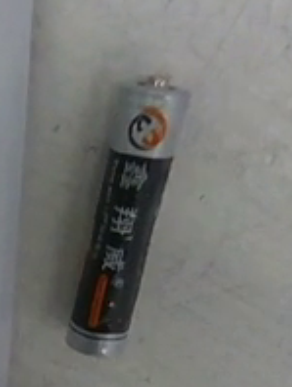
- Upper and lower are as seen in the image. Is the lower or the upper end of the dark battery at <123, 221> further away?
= lower
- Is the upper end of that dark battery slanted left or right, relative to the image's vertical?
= right
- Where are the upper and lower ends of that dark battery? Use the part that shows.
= <156, 76> and <92, 355>
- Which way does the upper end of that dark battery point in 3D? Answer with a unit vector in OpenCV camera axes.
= (0.19, -0.97, -0.15)
